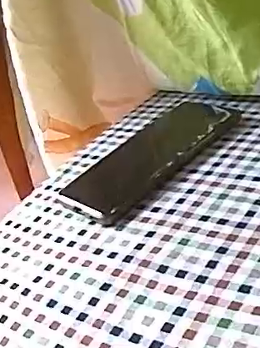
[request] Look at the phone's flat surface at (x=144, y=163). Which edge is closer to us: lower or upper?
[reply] lower
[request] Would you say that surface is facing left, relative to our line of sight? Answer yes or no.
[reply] yes
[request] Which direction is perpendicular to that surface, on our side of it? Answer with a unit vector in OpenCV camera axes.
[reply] (-0.32, -0.84, -0.44)
